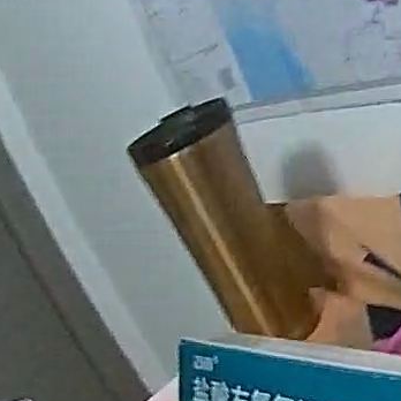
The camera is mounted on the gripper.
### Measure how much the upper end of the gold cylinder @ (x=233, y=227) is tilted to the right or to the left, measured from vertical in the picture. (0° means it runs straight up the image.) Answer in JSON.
{"direction": "left", "degrees": 30}

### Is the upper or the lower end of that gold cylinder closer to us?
Upper

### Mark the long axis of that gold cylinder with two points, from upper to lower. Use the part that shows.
(x=169, y=114) and (x=300, y=340)

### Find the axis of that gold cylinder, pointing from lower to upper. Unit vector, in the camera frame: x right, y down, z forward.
x=-0.48, y=-0.80, z=-0.36

